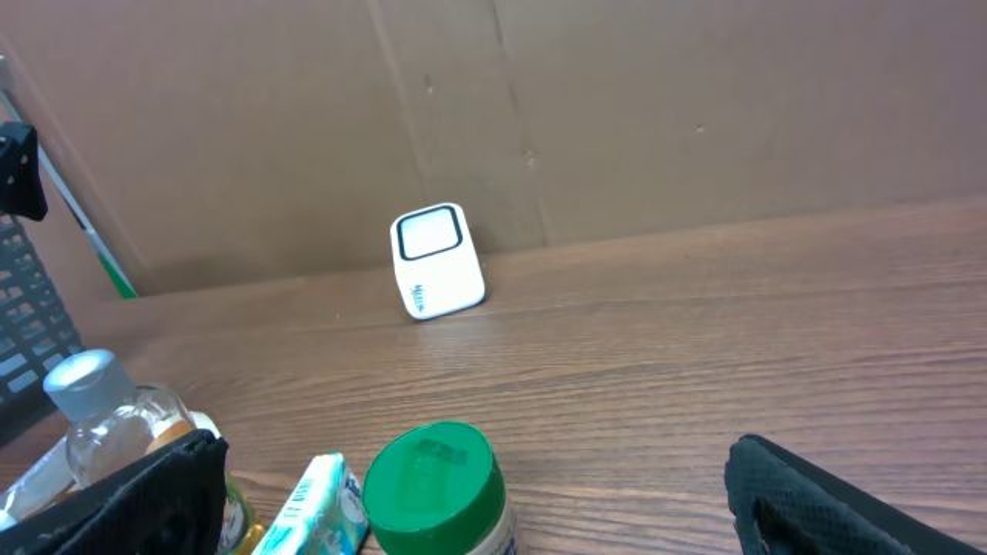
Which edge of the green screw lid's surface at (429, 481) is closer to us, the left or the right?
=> the right edge
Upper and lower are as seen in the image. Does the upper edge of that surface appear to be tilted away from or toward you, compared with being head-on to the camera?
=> away from me
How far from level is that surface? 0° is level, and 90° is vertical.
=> 2°
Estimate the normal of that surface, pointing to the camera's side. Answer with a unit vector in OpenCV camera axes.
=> x=-0.24, y=-0.86, z=-0.45
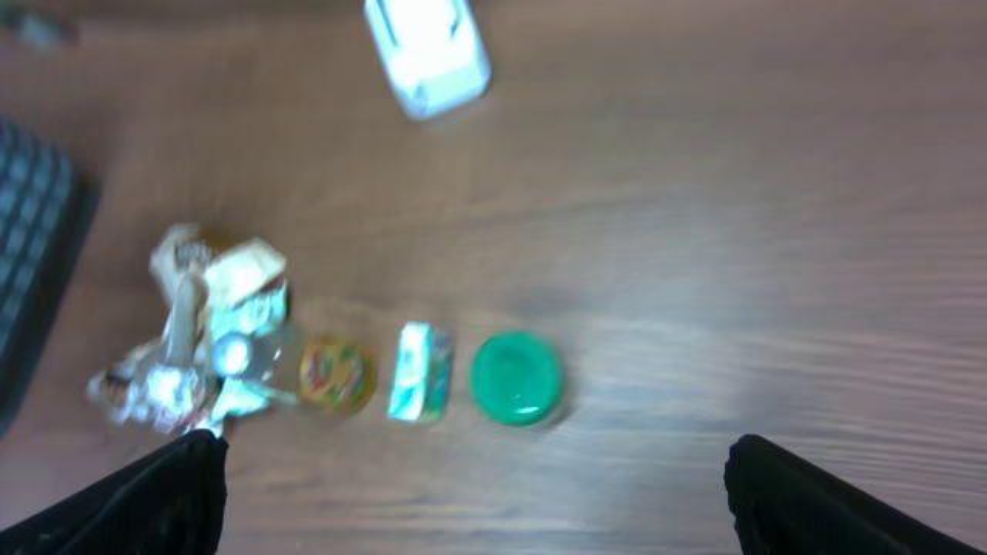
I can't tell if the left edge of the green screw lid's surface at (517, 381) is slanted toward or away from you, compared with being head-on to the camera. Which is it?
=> away from me
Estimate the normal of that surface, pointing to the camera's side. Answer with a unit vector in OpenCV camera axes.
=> x=-0.22, y=-0.27, z=-0.94
